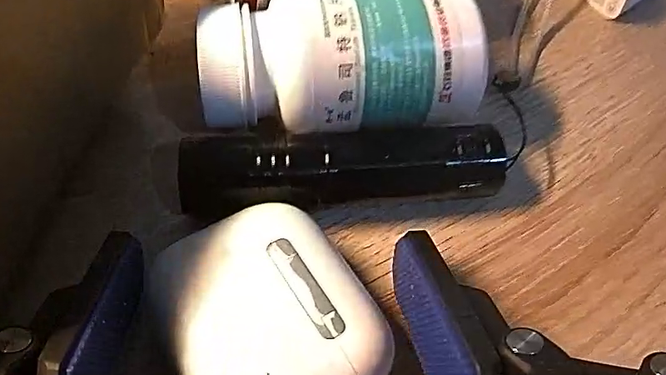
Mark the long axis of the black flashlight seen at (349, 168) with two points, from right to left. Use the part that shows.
(521, 159) and (176, 171)
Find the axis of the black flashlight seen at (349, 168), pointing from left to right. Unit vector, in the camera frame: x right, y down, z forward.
(0.99, -0.03, 0.12)
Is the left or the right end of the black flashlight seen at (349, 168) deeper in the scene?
right
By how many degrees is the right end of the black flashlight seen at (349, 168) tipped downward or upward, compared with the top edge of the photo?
2° up
